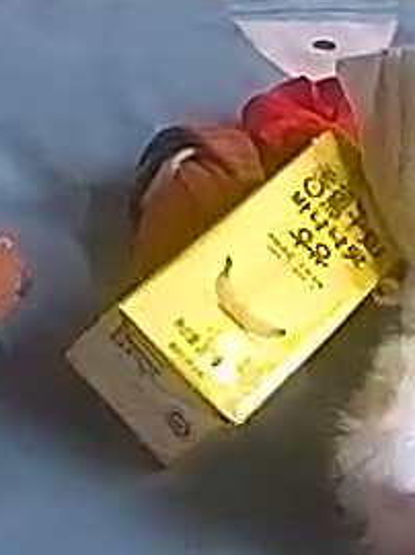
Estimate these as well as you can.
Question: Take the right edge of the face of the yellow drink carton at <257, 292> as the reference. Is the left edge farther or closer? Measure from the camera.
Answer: closer

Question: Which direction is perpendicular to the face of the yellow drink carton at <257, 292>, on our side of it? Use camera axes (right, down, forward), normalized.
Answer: (0.46, -0.48, -0.75)

